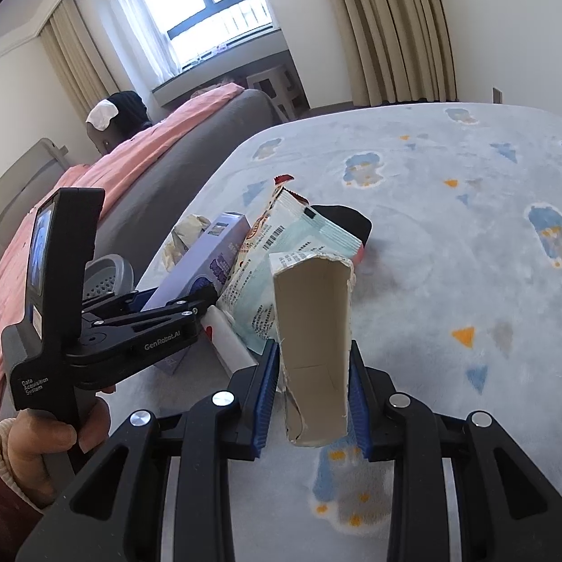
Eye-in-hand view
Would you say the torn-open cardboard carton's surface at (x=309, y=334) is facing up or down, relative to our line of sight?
Down.

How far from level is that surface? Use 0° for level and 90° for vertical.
60 degrees.

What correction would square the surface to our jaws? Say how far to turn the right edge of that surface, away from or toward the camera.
Turn it 9 degrees toward the camera.

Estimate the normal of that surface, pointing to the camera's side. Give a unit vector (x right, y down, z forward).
(0.06, 0.26, -0.96)

